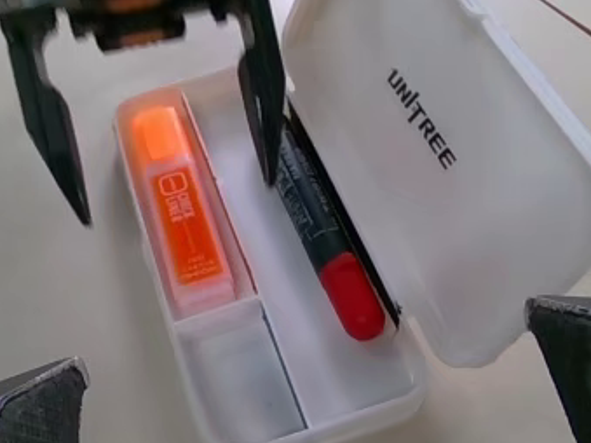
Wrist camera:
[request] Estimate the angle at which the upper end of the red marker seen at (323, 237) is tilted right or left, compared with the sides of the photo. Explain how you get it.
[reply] Ends: upper (274, 132); lower (370, 339)
Result: 25° left.
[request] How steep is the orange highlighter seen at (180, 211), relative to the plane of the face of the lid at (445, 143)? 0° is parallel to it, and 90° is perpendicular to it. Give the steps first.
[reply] Ends: lower (206, 312); upper (153, 106)
Axis, upper to lower (right, down, forward): [0.28, 0.77, -0.57]
Other normal: [-0.83, -0.08, -0.55]
Result: 1°.
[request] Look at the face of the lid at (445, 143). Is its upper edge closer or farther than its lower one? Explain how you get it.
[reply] Normal (right, down, forward): [-0.83, -0.08, -0.55]
Result: Farther.
